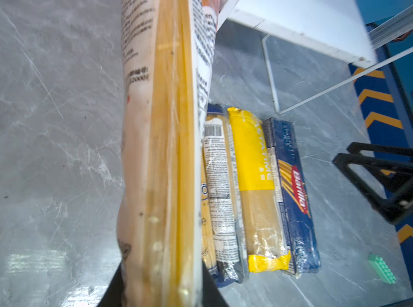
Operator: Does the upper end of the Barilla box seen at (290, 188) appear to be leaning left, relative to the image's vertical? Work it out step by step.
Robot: Ends: upper (275, 116); lower (310, 277)
Result: Yes
